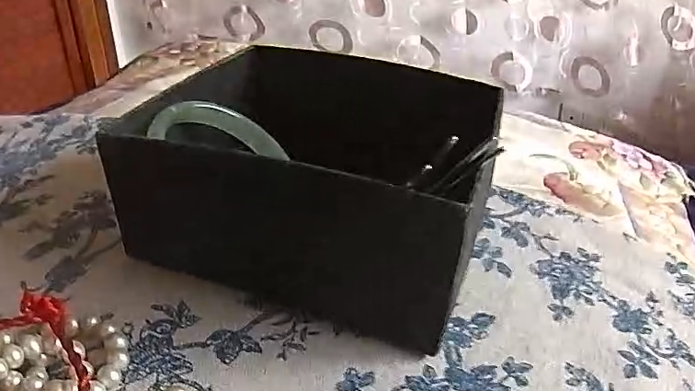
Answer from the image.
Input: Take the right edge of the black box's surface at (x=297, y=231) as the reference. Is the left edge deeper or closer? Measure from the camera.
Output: Deeper
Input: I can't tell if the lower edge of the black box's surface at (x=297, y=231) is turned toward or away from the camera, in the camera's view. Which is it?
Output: Away
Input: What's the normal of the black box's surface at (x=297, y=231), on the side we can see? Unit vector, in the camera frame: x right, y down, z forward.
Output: x=-0.33, y=0.44, z=-0.83
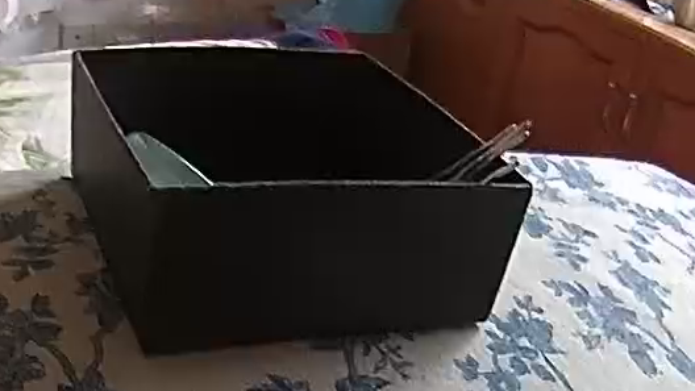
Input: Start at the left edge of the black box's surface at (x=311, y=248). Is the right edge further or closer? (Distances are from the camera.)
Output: Further
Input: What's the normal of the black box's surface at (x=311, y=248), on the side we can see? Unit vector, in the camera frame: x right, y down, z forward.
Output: x=0.42, y=0.48, z=-0.77
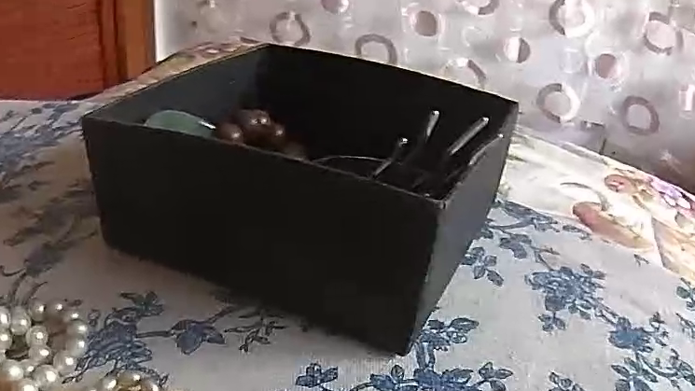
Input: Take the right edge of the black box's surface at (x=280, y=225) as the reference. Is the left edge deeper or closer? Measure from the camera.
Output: Deeper
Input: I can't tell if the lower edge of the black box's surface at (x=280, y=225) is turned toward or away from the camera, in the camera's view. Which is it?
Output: Away
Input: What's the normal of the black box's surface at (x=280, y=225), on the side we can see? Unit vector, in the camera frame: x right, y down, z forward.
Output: x=-0.40, y=0.38, z=-0.83
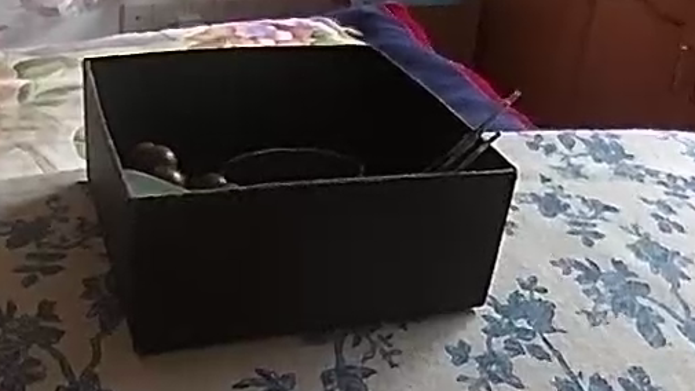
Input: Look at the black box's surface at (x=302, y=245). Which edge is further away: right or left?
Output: Right
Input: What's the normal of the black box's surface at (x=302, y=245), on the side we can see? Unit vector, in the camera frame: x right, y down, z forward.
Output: x=0.36, y=0.48, z=-0.80
